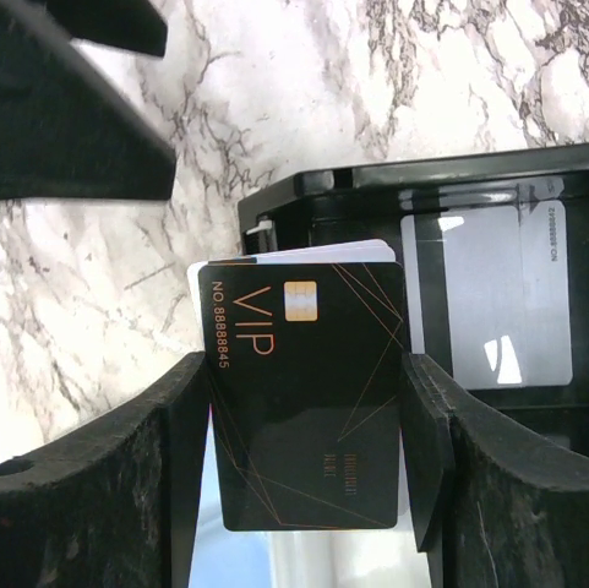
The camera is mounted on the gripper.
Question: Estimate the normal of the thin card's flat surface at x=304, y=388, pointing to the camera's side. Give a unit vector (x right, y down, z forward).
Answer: [-0.07, 0.26, -0.96]

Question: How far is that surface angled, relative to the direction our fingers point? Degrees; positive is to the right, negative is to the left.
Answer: -1

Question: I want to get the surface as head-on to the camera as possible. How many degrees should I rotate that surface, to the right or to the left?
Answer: turn it right by 3°

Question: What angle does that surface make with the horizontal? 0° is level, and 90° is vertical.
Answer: 16°

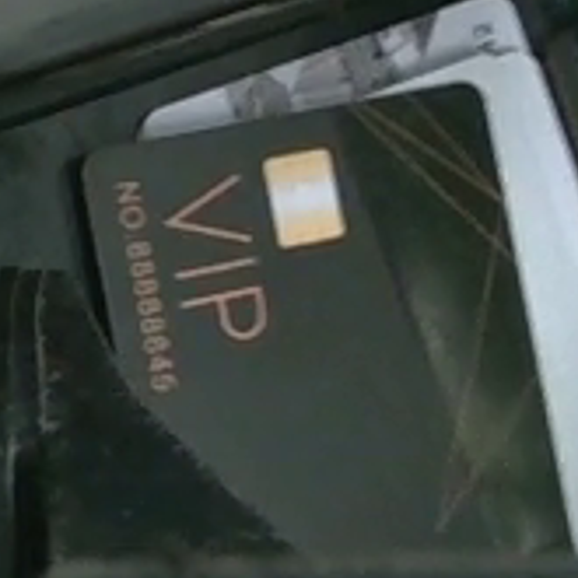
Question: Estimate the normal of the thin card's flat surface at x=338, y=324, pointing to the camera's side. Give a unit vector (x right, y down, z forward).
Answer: [0.40, 0.01, -0.92]

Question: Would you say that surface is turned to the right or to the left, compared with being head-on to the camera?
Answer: right

